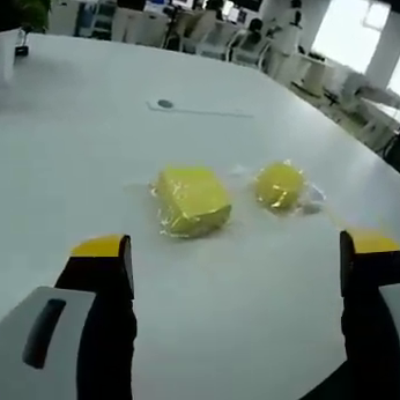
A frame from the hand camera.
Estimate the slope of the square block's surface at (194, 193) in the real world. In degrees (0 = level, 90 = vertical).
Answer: 2 degrees.
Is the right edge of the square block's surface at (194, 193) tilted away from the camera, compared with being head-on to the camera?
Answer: Yes.
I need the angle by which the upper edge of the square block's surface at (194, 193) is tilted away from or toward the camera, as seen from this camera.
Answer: 44 degrees away.
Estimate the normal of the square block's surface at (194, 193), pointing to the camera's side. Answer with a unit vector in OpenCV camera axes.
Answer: x=0.26, y=-0.65, z=-0.71
